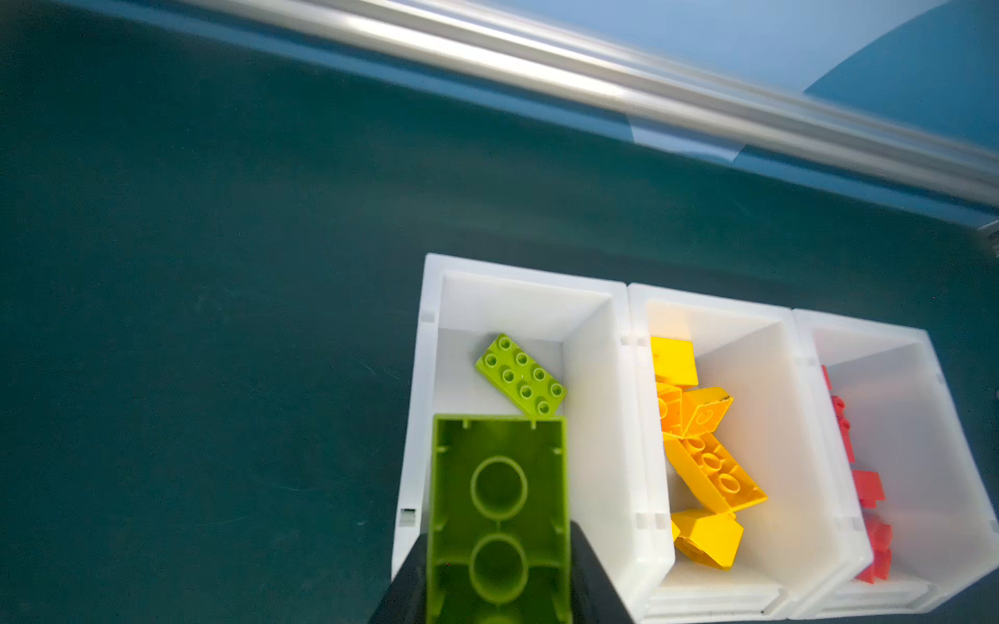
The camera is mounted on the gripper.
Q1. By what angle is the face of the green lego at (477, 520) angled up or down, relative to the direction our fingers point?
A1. Up by 41°.

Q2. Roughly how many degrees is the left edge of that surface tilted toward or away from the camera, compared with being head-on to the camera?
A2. Toward by 2°.

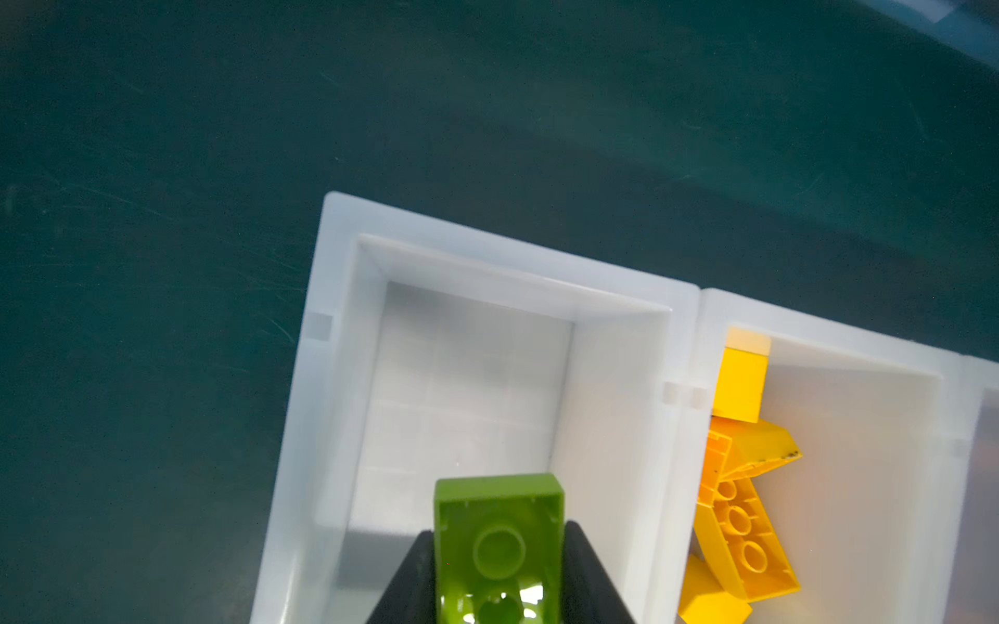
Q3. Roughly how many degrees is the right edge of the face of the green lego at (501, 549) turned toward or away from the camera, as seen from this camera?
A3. Away by 8°.

